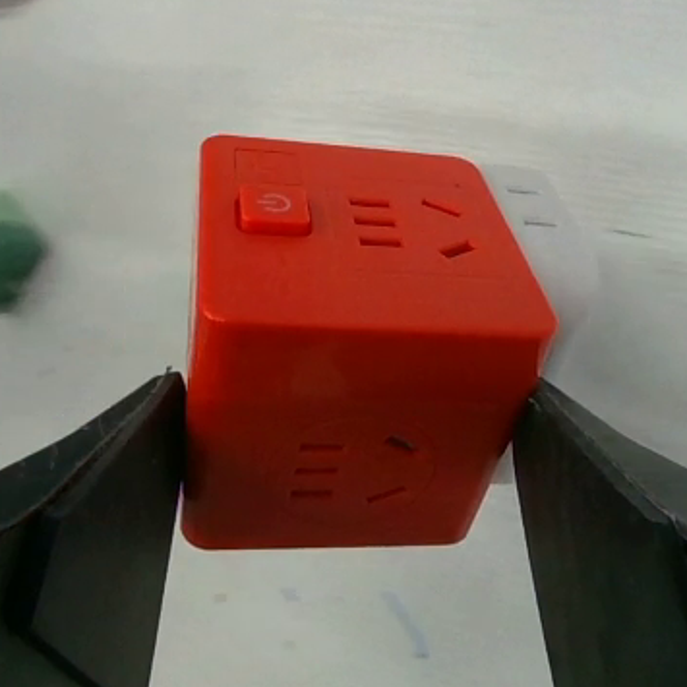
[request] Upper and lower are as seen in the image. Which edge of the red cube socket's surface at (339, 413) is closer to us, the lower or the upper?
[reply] upper
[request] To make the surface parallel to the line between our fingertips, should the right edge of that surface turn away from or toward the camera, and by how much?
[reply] turn it toward the camera by 8°
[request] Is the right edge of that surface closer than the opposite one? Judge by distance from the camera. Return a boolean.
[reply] false
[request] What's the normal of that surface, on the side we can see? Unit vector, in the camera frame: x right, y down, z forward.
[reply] (0.12, 0.63, -0.77)
